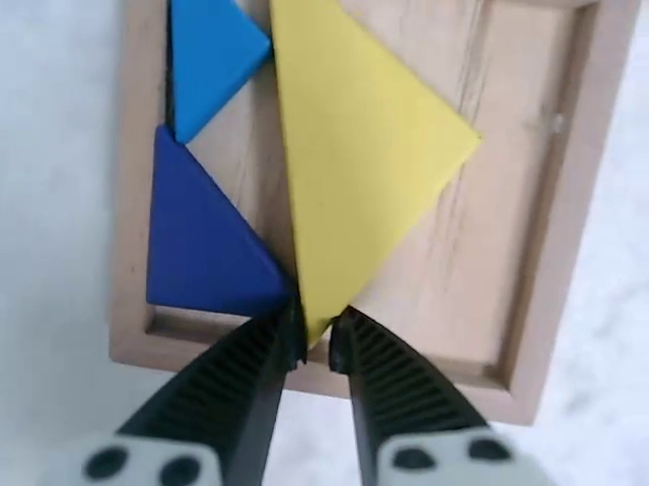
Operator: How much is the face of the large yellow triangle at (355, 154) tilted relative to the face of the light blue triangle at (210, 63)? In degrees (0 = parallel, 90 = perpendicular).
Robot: 3 deg
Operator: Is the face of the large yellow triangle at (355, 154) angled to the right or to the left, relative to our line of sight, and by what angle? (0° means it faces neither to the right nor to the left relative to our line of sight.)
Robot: 0 deg
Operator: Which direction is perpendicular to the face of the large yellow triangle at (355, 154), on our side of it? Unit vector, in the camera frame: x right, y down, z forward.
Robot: (-0.06, 0.17, -0.98)
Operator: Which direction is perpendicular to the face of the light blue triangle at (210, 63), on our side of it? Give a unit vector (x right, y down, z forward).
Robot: (-0.05, 0.22, -0.97)
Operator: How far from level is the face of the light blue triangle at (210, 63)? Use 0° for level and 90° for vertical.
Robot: 4 deg
